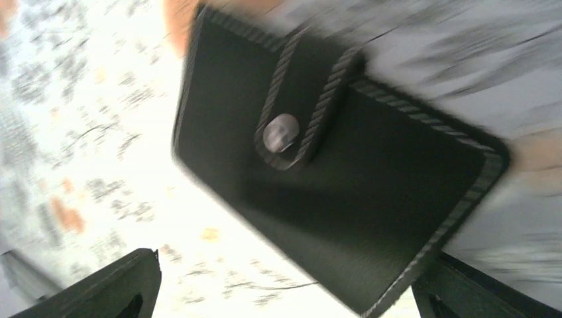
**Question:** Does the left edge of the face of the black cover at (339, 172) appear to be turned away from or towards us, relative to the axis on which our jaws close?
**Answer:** Away from us.

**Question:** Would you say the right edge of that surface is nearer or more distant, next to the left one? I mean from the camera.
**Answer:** Nearer.

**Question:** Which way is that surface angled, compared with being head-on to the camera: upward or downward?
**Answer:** Downward.

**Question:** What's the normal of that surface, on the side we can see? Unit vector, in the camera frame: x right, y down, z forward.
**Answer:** x=-0.58, y=0.27, z=-0.77

